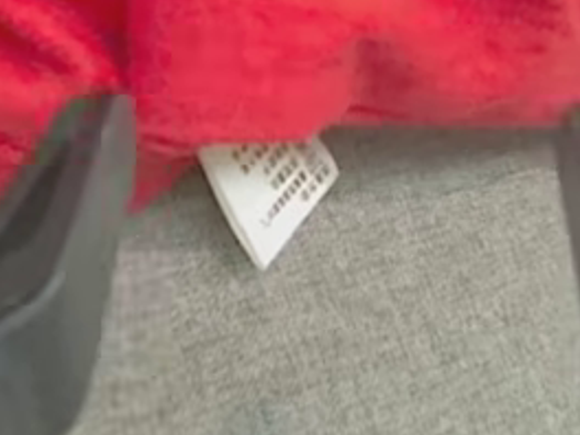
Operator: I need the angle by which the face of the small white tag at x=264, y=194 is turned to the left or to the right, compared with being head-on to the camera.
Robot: 47 deg to the right.
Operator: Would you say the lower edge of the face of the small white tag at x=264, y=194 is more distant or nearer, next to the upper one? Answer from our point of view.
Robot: Nearer.
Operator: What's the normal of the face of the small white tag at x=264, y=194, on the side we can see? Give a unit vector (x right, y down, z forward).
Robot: (0.73, -0.19, -0.65)
